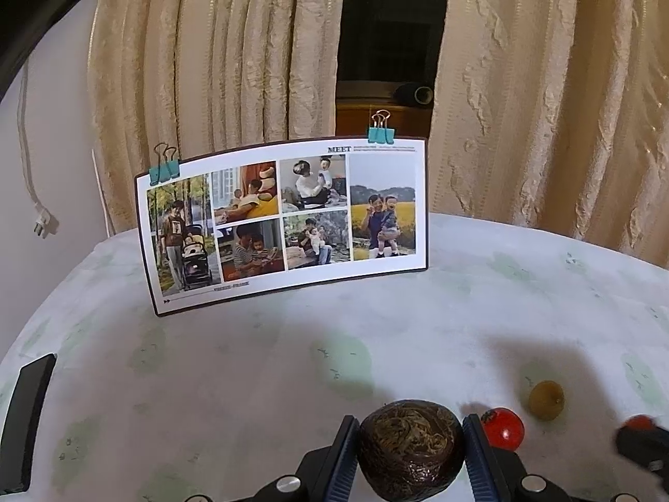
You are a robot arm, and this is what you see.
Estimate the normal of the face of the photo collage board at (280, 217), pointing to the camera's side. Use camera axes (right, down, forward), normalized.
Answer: [0.15, 0.15, -0.98]
